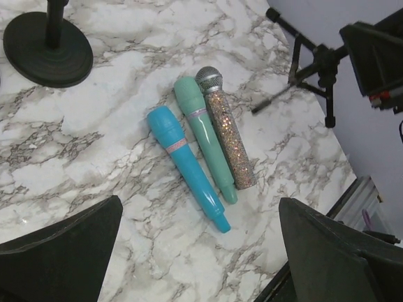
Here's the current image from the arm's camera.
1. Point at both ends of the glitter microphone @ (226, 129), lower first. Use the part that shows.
(248, 187) and (204, 67)
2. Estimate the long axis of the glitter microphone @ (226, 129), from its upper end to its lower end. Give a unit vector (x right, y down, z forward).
x=0.35, y=0.94, z=-0.03
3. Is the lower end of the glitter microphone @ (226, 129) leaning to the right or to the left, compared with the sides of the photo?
right
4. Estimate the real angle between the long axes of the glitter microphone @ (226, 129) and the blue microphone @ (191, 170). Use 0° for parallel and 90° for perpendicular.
13 degrees
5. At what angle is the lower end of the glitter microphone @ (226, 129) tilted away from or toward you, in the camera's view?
4 degrees toward
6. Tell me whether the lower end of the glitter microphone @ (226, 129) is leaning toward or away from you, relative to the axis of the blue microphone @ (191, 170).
toward
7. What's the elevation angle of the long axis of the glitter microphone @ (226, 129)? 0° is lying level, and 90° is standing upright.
3 degrees
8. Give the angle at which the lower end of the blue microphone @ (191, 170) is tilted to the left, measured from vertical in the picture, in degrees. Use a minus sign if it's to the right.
-30
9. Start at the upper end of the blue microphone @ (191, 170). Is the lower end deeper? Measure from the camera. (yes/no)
yes
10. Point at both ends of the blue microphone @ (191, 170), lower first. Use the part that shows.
(227, 231) and (155, 109)
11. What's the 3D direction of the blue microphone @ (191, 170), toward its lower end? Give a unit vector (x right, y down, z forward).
x=0.49, y=0.86, z=0.12
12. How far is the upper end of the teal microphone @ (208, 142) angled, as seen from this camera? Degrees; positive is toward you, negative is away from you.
1
